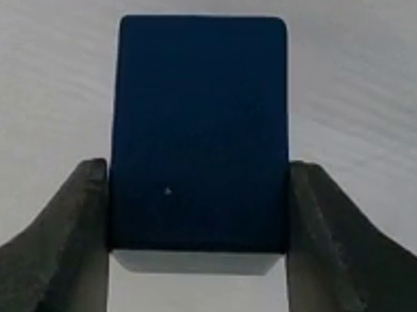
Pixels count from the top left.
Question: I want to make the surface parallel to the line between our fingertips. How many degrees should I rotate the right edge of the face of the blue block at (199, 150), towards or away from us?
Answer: 0 degrees

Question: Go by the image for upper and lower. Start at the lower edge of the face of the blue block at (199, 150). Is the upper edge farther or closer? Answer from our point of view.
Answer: Farther

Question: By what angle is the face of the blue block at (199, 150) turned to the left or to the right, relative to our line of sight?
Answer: 1 degree left

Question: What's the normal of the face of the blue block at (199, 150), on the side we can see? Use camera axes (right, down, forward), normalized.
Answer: (0.00, -0.19, -0.98)

